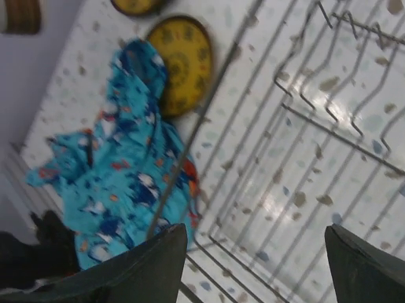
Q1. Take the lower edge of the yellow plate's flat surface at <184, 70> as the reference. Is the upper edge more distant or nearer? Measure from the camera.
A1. More distant

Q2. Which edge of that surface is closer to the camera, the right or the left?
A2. Right

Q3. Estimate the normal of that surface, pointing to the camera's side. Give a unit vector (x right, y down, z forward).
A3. [-0.60, -0.10, -0.79]

